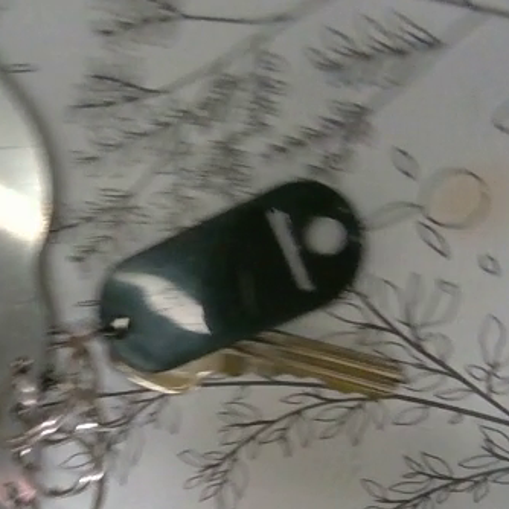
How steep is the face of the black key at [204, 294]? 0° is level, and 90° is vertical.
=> 2°
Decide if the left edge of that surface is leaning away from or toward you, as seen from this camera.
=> away from me
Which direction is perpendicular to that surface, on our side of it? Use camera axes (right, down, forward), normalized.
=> [-0.15, 0.09, -0.99]
